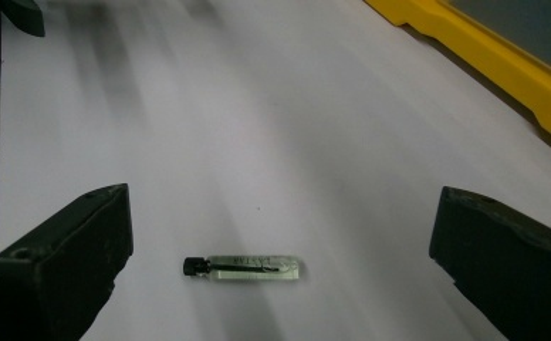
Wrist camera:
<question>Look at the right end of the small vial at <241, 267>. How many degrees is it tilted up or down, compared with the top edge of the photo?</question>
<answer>0°</answer>
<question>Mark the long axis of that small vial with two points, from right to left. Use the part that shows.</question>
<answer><299, 267> and <183, 267></answer>
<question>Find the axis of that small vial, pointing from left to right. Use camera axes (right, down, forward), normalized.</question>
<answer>x=1.00, y=0.00, z=0.05</answer>
